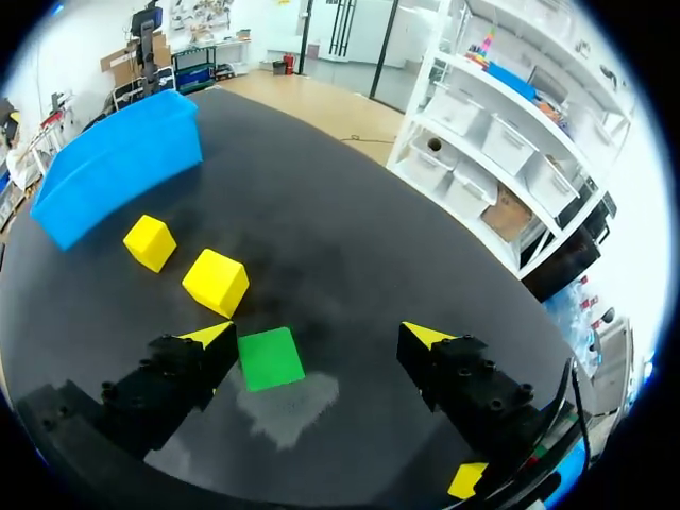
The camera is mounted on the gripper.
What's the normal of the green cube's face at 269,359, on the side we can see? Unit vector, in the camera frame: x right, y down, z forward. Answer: (0.20, -0.53, -0.83)
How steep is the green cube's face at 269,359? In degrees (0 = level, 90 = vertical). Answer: 1°
